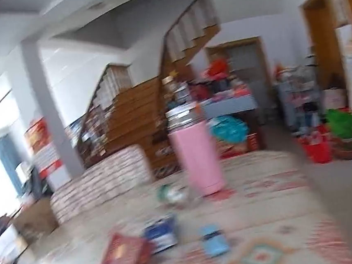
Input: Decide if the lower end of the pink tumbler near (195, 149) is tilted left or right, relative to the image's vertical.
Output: Right.
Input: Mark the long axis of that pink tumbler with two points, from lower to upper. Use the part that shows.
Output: (211, 193) and (180, 105)
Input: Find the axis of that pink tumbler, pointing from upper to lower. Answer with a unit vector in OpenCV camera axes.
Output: [0.35, 0.94, 0.04]
